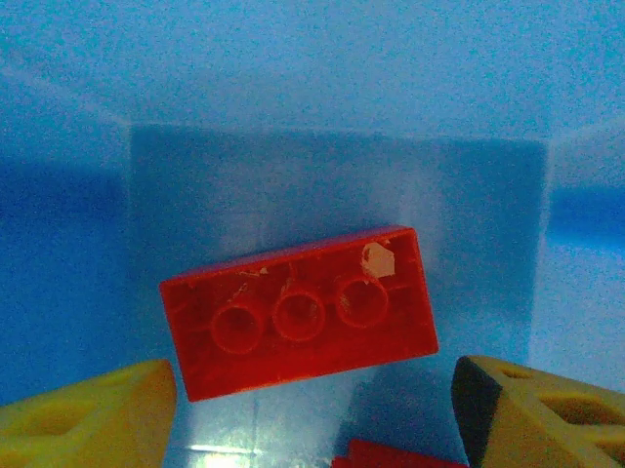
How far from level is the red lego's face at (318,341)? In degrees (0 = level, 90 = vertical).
1 degree.
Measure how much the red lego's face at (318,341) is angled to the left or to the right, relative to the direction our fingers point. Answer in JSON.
{"direction": "left", "degrees": 1}
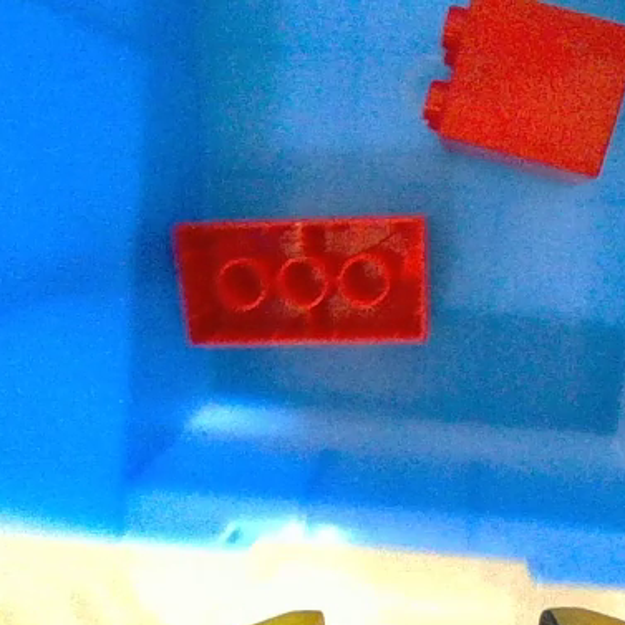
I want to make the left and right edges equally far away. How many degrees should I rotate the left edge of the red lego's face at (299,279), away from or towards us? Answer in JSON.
{"turn": "towards", "degrees": 13}
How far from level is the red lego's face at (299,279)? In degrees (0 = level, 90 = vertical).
1 degree.
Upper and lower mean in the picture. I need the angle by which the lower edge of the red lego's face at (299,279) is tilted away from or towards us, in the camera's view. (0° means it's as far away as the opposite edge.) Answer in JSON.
{"direction": "away", "degrees": 6}
